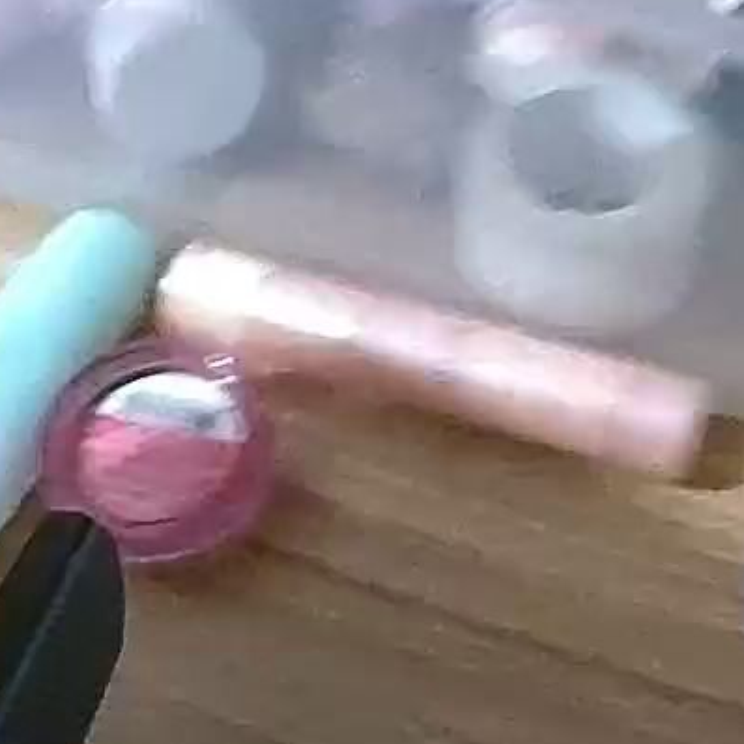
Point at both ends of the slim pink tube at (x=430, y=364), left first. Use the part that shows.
(x=160, y=286) and (x=701, y=438)
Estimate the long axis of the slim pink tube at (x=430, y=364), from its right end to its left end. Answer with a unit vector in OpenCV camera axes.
[-0.92, -0.27, 0.29]
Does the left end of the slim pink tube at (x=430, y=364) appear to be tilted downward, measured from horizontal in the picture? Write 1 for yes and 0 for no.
0
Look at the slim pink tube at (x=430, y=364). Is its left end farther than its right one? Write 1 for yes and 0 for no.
1
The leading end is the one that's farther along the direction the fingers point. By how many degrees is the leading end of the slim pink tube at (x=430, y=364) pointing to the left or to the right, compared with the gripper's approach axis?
71 degrees to the left.
